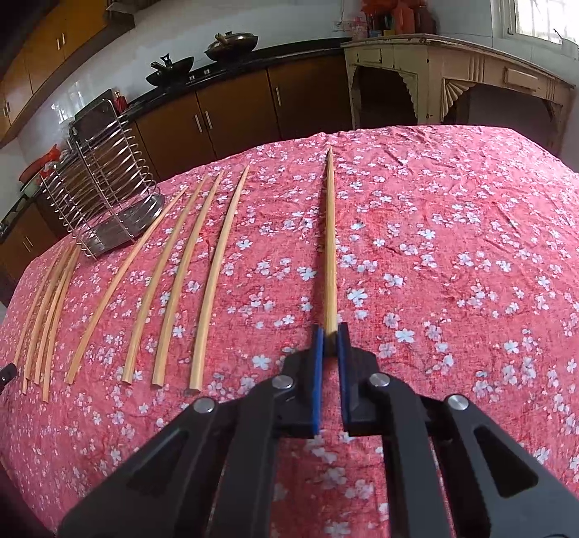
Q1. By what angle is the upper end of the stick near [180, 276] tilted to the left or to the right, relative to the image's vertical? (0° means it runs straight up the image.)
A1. 17 degrees right

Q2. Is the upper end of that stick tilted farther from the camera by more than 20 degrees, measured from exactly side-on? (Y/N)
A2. Y

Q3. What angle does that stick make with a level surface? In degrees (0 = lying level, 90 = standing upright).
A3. 1 degree

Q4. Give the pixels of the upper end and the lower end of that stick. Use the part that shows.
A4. [221, 172] and [157, 385]

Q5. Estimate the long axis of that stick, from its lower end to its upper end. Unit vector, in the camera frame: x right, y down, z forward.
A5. x=-0.02, y=-0.75, z=0.66

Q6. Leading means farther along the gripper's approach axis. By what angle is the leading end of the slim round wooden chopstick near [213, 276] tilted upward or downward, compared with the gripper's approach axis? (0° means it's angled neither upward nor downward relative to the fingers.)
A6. 34 degrees up

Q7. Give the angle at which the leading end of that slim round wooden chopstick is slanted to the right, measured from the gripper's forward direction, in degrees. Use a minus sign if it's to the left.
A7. -7

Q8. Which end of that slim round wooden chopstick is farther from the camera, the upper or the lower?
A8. upper

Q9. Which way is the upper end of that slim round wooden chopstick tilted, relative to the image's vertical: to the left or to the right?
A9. right

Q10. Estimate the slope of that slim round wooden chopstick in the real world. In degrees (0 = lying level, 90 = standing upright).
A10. 1 degree

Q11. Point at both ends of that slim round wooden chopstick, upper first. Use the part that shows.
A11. [247, 165] and [195, 389]

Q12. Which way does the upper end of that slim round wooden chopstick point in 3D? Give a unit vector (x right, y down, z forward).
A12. x=0.00, y=-0.75, z=0.66

